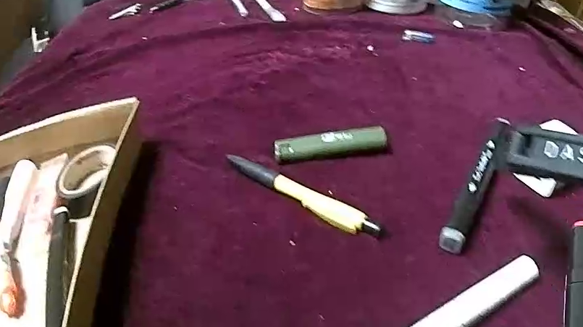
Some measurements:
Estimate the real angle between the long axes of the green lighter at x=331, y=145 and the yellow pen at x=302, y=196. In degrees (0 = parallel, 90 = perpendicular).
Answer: 45 deg.
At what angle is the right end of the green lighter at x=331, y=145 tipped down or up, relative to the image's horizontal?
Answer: 8 deg up.
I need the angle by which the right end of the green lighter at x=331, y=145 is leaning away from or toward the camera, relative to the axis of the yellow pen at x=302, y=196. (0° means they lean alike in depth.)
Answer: 34 deg away.
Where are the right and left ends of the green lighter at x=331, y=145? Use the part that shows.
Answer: x=388, y=138 and x=274, y=154
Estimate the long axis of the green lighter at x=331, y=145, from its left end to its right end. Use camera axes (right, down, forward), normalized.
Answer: (0.99, -0.12, -0.03)
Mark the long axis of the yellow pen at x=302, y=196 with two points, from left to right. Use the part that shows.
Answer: x=226, y=156 and x=380, y=235
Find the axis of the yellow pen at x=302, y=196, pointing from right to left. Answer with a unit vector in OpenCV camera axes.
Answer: (-0.74, -0.36, 0.57)
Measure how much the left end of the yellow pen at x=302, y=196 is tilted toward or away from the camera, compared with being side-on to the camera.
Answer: 33 deg away.
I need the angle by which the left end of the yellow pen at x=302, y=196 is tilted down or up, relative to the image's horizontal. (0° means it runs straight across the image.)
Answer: 27 deg up.
